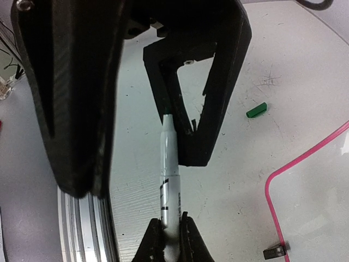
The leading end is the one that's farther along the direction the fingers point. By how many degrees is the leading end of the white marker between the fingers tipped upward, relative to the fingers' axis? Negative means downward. 49
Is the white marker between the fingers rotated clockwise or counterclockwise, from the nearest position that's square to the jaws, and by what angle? 1 degree CCW
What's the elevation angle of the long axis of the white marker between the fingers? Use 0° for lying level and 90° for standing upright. 14 degrees
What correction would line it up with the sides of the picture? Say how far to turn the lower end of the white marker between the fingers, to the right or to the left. Turn it 1 degree left
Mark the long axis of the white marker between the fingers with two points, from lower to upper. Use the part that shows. (172, 261) and (169, 114)
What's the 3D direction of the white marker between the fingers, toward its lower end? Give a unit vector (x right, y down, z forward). x=0.02, y=0.97, z=-0.26
